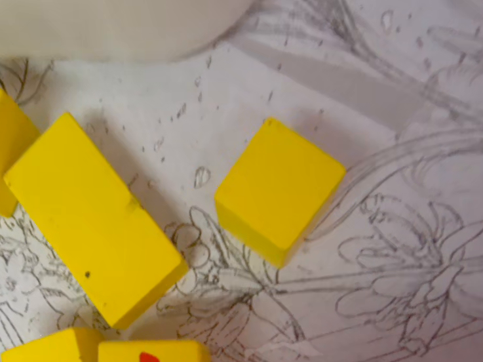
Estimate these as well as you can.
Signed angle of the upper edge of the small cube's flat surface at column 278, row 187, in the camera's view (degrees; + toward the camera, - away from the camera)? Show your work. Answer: Normal (right, down, forward): (-0.04, -0.35, -0.94)
Result: -19
